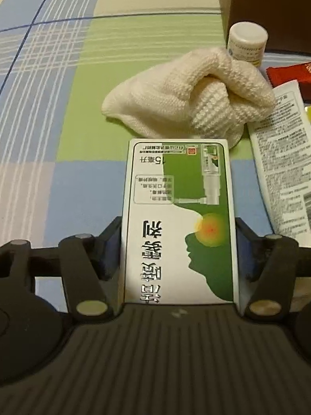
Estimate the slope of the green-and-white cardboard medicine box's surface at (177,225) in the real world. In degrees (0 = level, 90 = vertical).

6 degrees.

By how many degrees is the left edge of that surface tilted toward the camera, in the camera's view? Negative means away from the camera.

-1

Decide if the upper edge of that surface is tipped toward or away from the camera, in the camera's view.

Away.

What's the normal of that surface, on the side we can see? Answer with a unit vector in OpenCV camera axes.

[-0.08, -0.41, -0.91]

